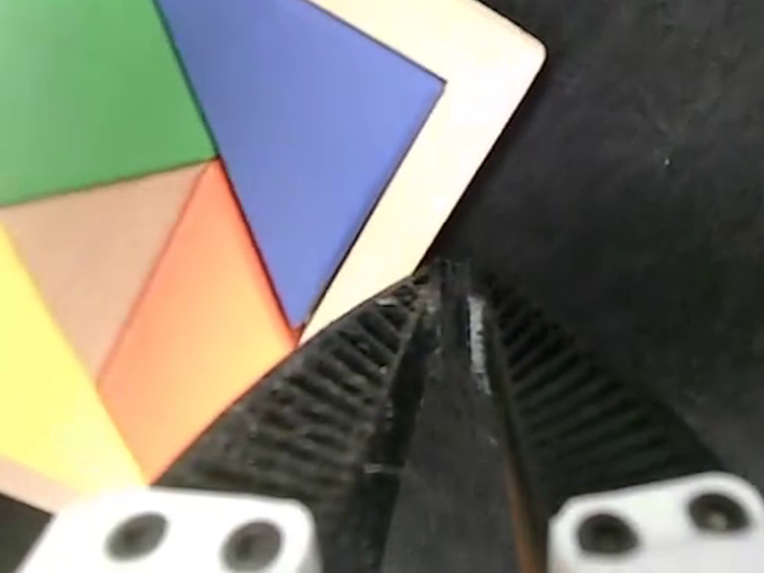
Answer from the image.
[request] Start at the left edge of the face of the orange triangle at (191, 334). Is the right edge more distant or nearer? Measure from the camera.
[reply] Nearer
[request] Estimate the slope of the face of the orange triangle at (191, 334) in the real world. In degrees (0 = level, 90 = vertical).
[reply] 1°
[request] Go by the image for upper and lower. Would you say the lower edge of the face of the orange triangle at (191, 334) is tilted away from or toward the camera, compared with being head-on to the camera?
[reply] Away
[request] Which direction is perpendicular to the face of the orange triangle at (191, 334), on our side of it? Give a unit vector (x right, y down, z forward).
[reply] (-0.13, 0.50, -0.86)
